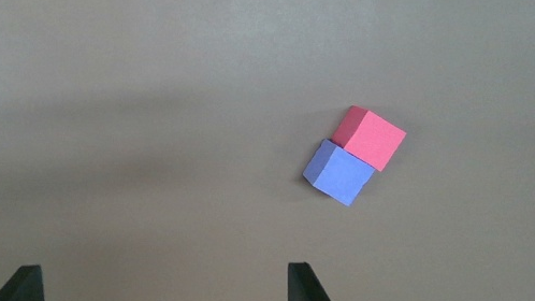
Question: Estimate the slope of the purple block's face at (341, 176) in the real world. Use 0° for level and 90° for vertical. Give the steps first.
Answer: Normal (right, down, forward): x=0.16, y=0.22, z=-0.96
Up: x=0.13, y=0.22, z=-0.97
Result: 2 degrees

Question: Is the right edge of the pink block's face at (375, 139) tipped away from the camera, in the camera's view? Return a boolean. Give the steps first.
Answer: Normal (right, down, forward): x=0.14, y=0.19, z=-0.97
Result: true

